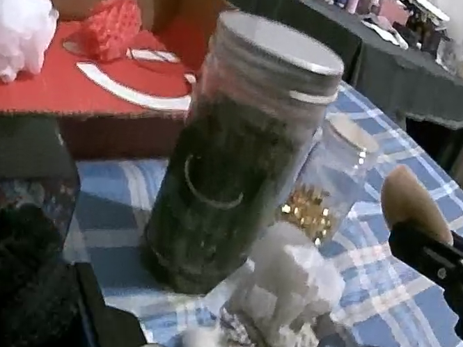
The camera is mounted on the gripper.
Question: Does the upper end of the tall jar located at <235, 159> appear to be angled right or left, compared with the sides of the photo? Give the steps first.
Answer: Ends: upper <281, 24>; lower <175, 289>
Result: Right

